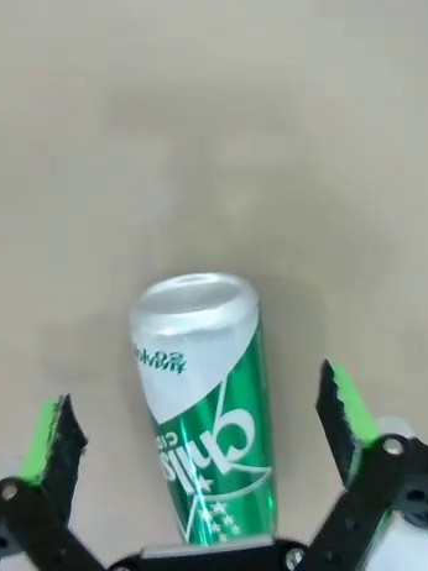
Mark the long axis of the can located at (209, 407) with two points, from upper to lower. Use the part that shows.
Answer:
(188, 274) and (229, 541)
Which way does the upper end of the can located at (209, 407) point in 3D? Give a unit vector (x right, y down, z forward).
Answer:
[-0.14, -0.96, -0.25]
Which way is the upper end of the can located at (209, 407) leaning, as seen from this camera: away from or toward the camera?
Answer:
Toward
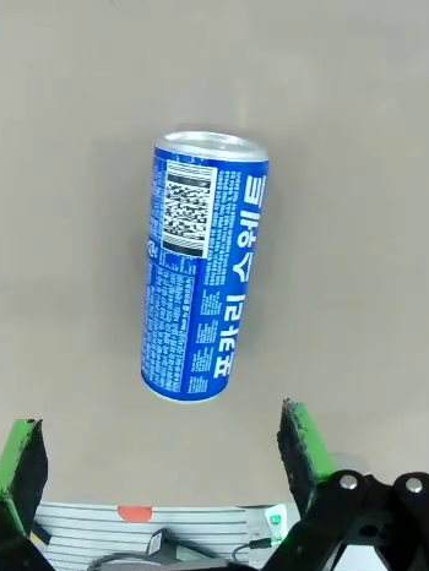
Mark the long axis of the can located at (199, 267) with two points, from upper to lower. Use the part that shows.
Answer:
(217, 133) and (179, 401)
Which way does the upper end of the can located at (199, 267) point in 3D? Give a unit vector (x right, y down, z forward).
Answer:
[0.14, -0.88, -0.45]
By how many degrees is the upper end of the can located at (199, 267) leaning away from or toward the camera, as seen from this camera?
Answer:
27 degrees toward
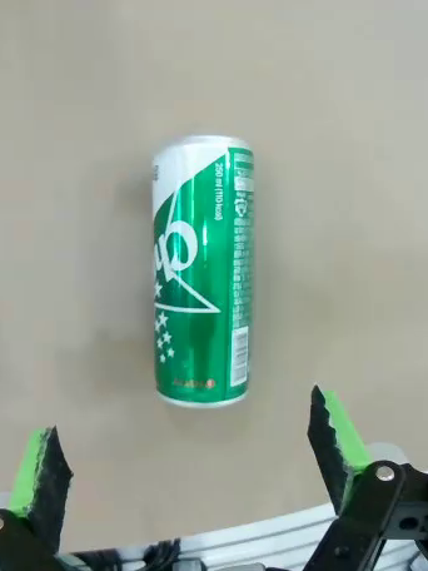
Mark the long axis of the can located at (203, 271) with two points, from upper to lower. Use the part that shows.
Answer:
(206, 135) and (197, 406)
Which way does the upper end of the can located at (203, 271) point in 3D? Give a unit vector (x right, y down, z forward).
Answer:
[0.04, -0.99, -0.13]
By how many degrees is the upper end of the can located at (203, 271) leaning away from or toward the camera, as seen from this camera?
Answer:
6 degrees toward
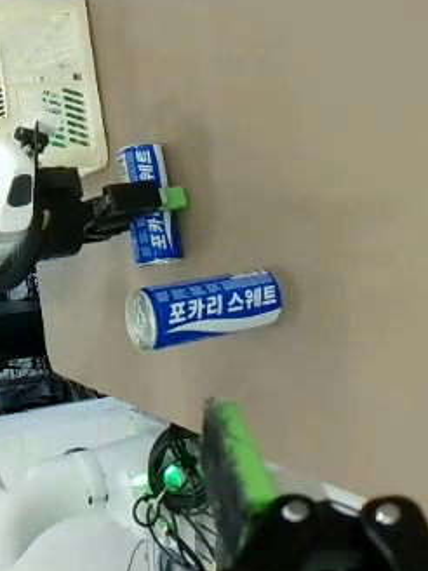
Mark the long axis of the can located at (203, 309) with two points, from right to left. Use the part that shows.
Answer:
(281, 297) and (126, 321)
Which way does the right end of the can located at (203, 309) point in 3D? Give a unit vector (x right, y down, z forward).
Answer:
[0.88, -0.12, 0.45]
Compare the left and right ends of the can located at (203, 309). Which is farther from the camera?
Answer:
Right
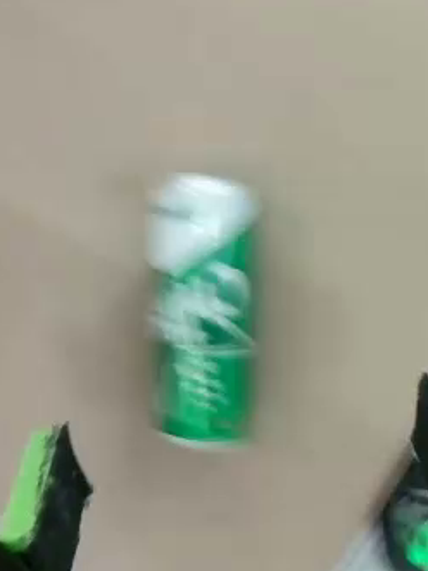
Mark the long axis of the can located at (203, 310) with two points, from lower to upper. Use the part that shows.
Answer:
(204, 445) and (202, 175)
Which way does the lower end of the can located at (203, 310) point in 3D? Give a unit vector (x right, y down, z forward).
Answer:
[0.01, 1.00, 0.08]
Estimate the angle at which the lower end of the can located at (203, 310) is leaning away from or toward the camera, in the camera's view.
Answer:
7 degrees away
